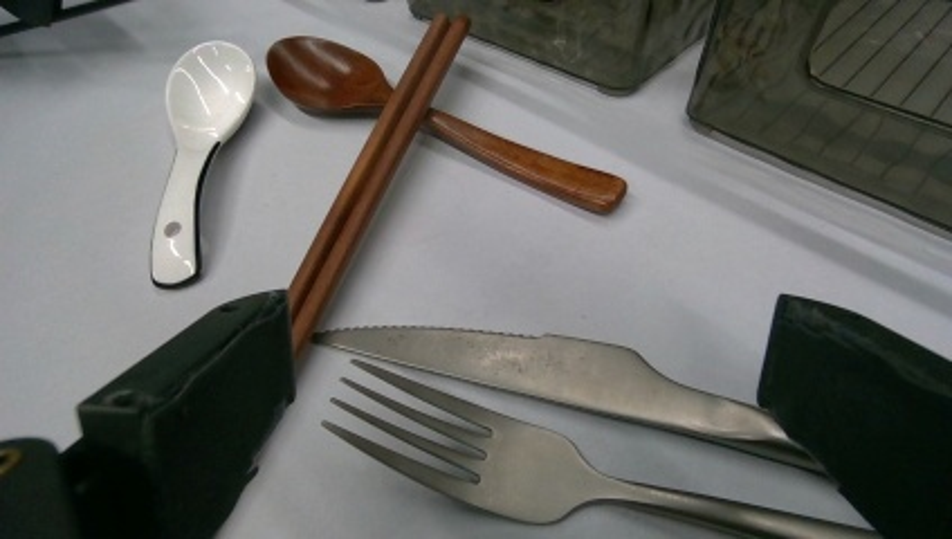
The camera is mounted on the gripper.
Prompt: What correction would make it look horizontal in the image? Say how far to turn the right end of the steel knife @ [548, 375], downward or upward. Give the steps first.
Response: Ends: right [826, 439]; left [317, 320]
Result: turn it 13° upward

